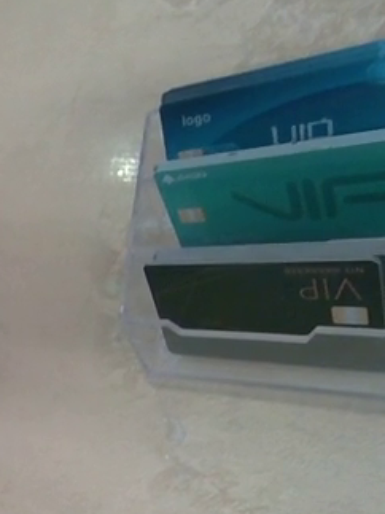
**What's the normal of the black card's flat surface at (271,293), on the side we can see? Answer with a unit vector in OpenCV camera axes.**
[-0.30, 0.53, -0.79]

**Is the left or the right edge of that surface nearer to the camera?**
Right.

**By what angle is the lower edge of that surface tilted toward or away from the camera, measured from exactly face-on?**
36 degrees away.

